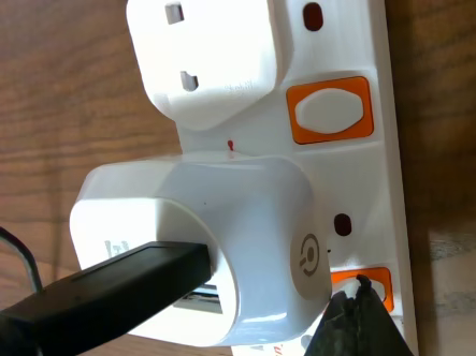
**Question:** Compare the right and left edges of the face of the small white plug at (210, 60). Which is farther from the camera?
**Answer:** The left edge.

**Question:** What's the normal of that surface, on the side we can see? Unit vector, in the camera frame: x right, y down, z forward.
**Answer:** x=-0.60, y=0.27, z=-0.76

